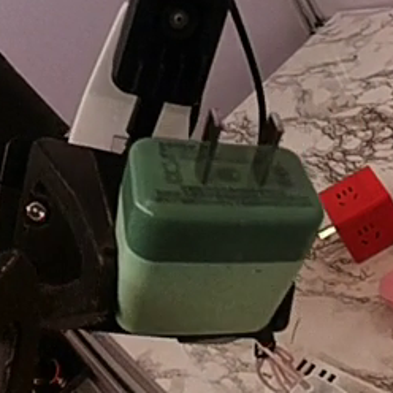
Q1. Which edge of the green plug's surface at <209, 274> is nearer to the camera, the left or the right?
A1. left

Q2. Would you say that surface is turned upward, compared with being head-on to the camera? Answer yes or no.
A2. no

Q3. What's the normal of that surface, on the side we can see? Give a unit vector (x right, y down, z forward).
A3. x=0.17, y=0.66, z=-0.73

